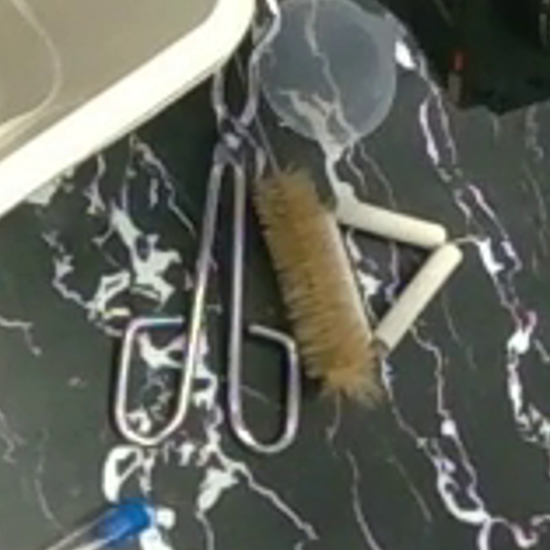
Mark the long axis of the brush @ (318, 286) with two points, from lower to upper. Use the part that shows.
(357, 405) and (280, 169)
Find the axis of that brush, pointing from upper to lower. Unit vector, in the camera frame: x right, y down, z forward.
x=0.31, y=0.95, z=-0.07
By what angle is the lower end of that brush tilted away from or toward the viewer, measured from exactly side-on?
Toward by 3 degrees.
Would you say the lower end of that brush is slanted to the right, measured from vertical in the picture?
Yes.
